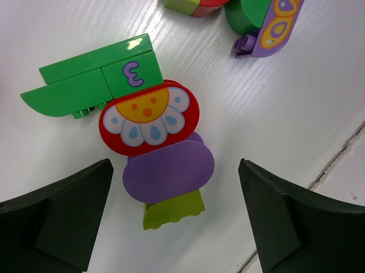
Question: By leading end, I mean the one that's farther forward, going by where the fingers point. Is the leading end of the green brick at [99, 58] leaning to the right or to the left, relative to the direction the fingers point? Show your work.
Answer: Ends: right [150, 41]; left [42, 76]
Axis, left to right (right, down, forward): x=0.94, y=-0.33, z=0.05
Fingers: x=0.00, y=-0.76, z=0.65
Result: to the right

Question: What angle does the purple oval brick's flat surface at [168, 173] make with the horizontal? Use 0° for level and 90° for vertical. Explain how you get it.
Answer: Normal (right, down, forward): x=0.13, y=0.30, z=-0.95
Up: x=0.13, y=0.29, z=-0.95
Result: 0 degrees

